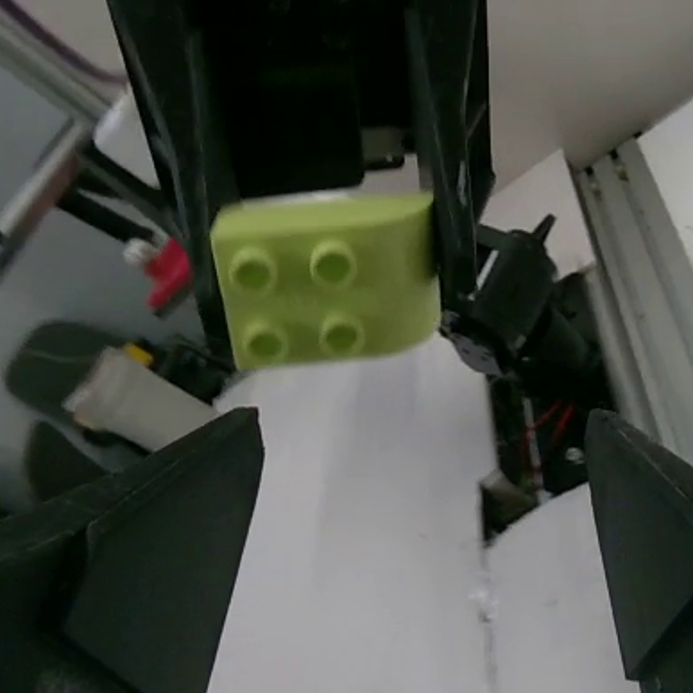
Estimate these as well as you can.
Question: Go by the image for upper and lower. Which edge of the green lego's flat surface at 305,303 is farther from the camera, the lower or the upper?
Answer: Lower

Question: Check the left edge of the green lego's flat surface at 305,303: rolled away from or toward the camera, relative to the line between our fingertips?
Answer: Toward

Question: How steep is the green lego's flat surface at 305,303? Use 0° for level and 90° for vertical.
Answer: 81 degrees

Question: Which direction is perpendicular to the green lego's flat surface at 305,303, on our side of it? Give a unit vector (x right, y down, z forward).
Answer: [0.04, 0.42, -0.91]

